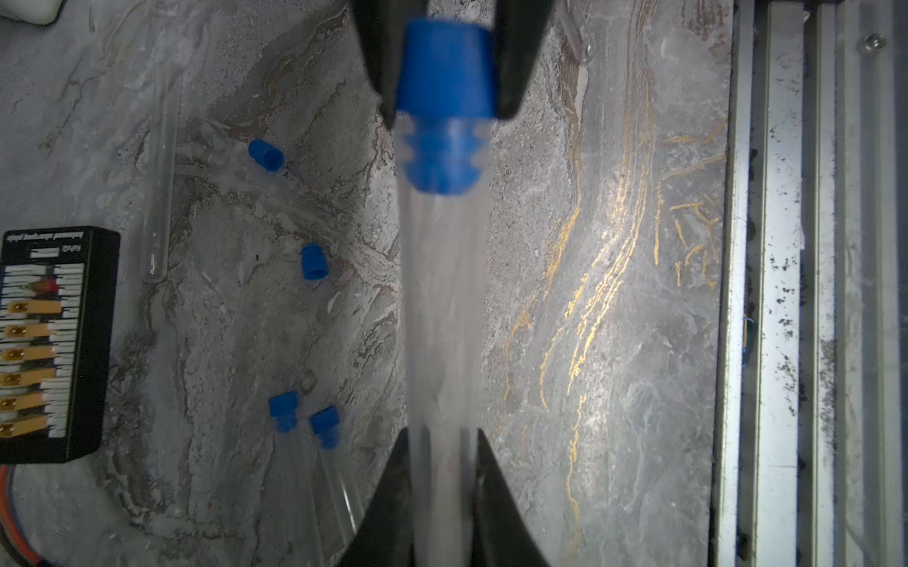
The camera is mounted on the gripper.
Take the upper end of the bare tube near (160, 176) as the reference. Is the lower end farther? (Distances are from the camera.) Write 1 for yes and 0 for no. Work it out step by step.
Ends: lower (152, 282); upper (169, 62)
Axis, upper to lower (right, down, forward): x=0.06, y=0.99, z=-0.10
Result: 0

